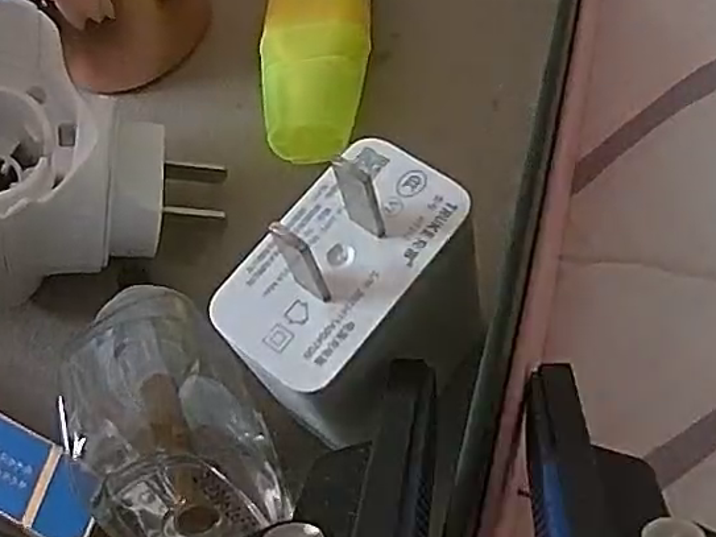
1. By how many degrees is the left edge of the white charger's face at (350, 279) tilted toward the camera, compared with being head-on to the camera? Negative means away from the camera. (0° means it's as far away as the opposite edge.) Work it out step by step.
Normal (right, down, forward): [-0.17, -0.46, -0.87]
Result: -12
